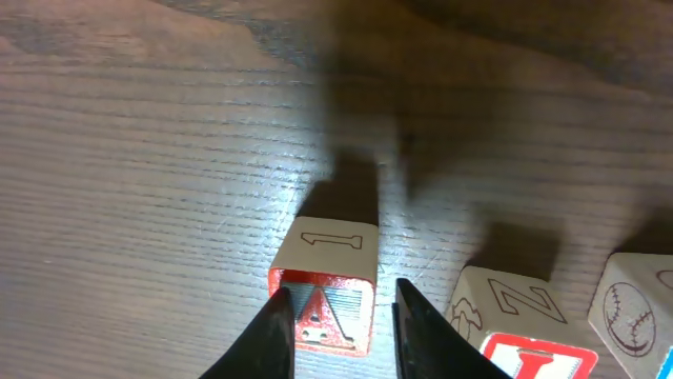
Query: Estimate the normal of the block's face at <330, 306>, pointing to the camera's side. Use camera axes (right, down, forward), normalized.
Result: [-0.09, 0.34, -0.94]
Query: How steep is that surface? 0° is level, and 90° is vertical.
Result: 3°
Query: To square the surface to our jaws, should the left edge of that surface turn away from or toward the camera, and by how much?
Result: turn it 6° toward the camera
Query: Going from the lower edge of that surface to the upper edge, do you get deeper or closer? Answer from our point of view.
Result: closer
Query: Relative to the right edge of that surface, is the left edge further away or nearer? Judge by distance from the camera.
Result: further away
